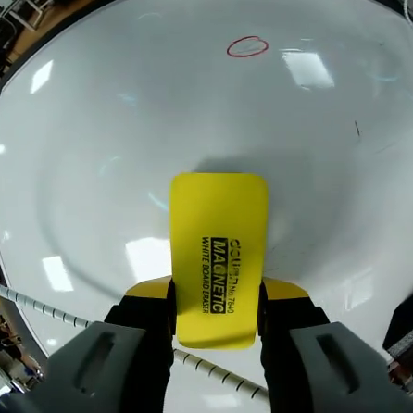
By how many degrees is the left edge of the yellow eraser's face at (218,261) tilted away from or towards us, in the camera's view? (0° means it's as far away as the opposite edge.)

Away from us by 1°

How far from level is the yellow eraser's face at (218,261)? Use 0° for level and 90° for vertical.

4°

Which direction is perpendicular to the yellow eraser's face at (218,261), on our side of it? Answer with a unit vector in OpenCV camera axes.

[-0.07, 0.01, -1.00]

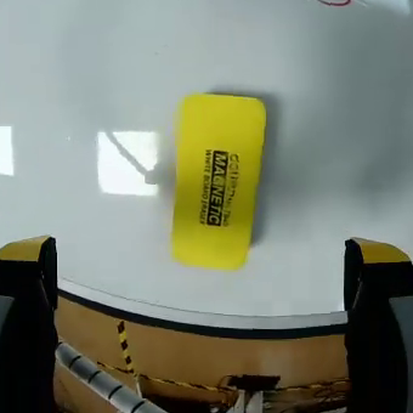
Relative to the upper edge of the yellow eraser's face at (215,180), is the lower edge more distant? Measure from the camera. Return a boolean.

True

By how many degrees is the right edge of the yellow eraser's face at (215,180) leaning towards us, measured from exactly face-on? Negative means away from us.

4

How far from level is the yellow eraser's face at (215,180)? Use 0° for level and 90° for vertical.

1°

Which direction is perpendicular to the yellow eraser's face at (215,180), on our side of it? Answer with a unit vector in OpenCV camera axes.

[-0.11, 0.32, -0.94]

